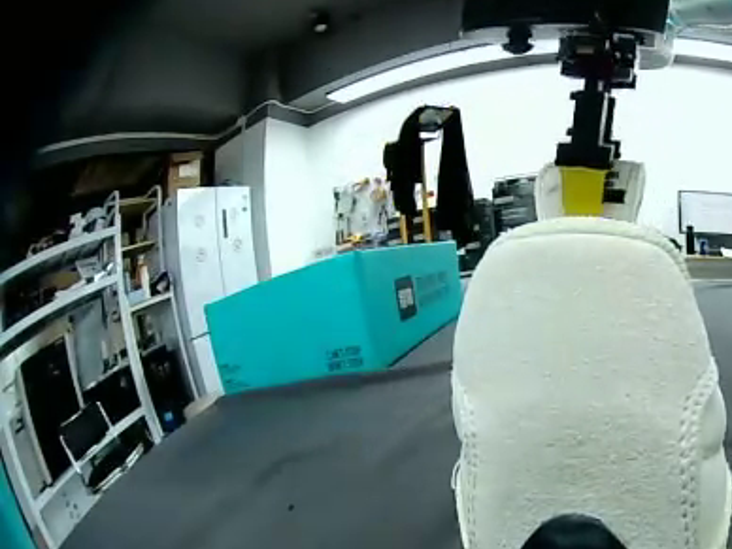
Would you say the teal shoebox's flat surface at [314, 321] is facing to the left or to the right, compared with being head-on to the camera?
To the left
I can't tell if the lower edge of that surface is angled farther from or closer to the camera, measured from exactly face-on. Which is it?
Farther from the camera
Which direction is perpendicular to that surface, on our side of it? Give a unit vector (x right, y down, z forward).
[-0.49, 0.10, -0.86]
